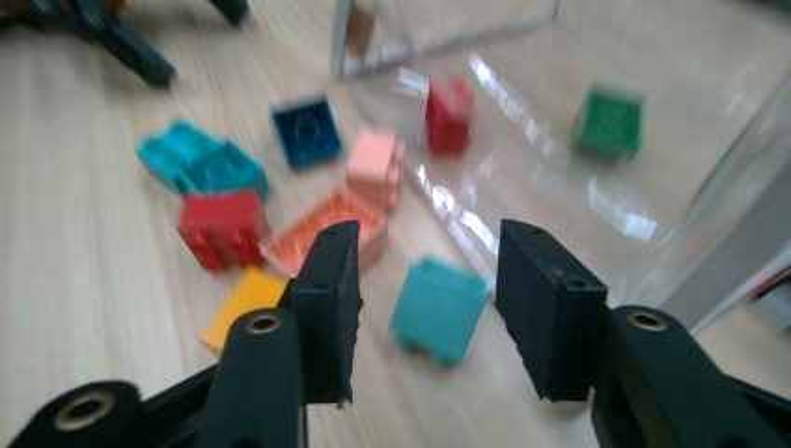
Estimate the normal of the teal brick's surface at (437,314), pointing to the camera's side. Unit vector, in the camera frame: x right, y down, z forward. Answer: [-0.27, 0.07, -0.96]
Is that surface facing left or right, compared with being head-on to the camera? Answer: left
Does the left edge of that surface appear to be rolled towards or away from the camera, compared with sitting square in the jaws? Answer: away
